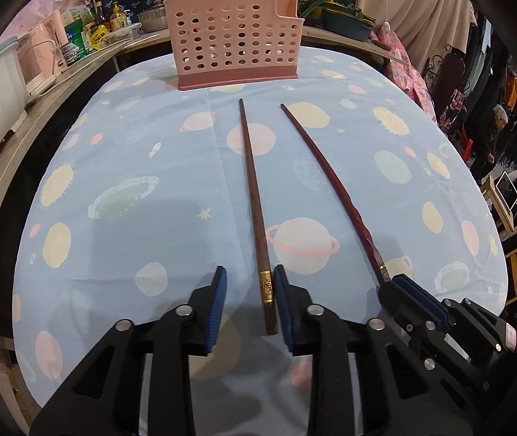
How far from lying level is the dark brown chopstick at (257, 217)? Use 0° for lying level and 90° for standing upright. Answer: 0°.
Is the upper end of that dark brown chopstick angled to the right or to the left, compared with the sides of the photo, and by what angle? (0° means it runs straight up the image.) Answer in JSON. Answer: {"direction": "left", "degrees": 8}
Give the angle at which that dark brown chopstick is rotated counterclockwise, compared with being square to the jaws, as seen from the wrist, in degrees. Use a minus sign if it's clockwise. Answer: 8
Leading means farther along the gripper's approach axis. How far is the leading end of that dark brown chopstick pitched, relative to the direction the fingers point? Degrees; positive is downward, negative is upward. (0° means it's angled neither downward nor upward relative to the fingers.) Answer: -46
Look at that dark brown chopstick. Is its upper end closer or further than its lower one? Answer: Further.
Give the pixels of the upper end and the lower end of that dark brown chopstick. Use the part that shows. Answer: (240, 99) and (272, 335)
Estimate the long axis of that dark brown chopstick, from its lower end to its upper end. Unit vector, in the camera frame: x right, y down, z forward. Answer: x=-0.12, y=-0.88, z=0.47
